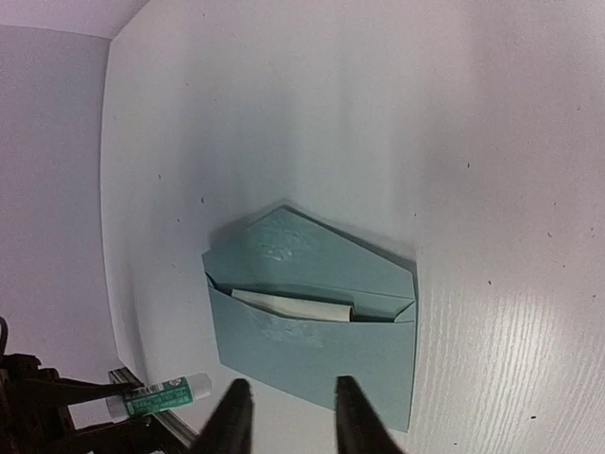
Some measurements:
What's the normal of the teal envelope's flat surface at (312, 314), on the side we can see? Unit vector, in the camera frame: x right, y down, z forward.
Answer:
x=-0.62, y=0.07, z=-0.78
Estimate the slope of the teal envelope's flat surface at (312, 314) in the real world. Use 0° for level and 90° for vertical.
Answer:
0 deg
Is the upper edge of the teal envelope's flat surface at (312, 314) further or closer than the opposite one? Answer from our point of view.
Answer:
closer
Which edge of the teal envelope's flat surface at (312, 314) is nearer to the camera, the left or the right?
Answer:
the right edge
